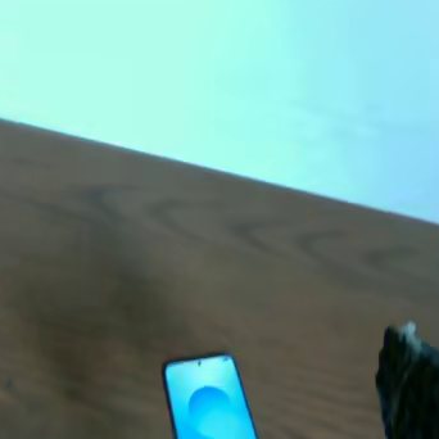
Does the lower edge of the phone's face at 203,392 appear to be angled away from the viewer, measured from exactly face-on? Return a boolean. False
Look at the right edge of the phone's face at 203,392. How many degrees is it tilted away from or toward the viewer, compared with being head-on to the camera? 17° away from the viewer
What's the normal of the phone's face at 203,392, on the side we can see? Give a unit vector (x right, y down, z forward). (0.30, -0.61, -0.73)
